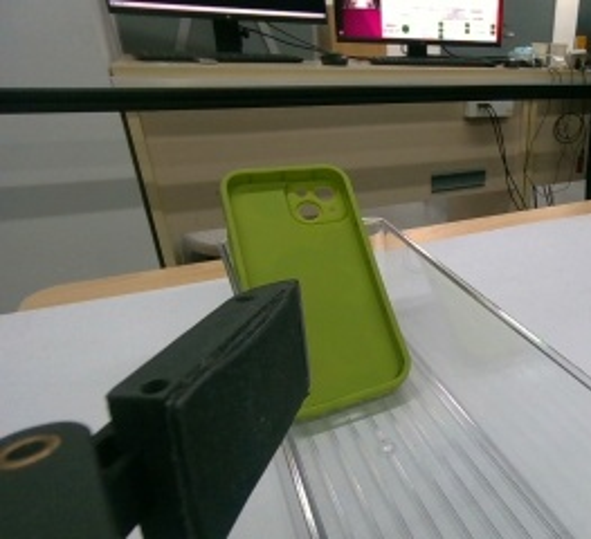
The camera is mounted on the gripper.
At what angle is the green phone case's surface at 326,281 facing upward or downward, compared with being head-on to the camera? 27° up
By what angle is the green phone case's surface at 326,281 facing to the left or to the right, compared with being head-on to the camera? 5° right
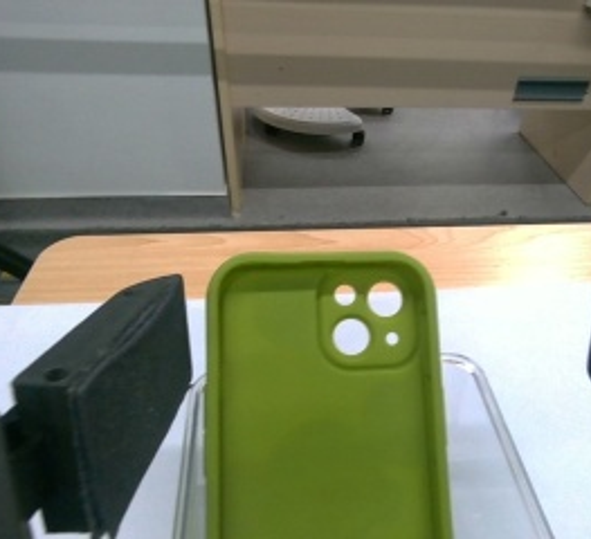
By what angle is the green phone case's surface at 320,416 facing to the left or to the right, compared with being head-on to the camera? 4° right
